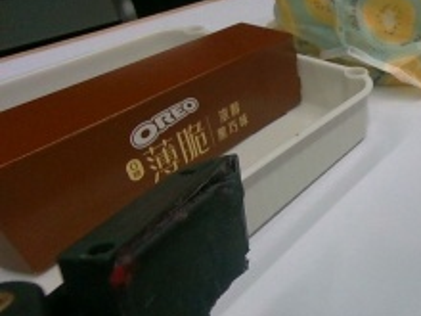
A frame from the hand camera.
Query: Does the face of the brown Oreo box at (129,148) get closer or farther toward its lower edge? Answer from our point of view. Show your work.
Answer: Normal (right, down, forward): x=0.62, y=0.28, z=-0.73
Result: Farther.
